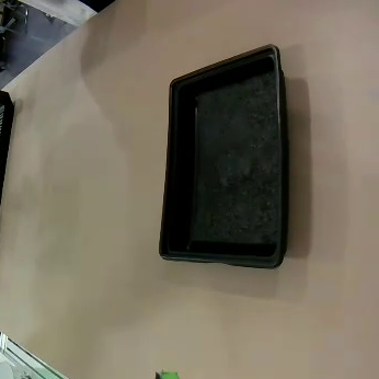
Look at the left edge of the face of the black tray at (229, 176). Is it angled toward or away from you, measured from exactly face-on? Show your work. Normal (right, down, forward): x=-0.67, y=-0.21, z=-0.71
Result: Away
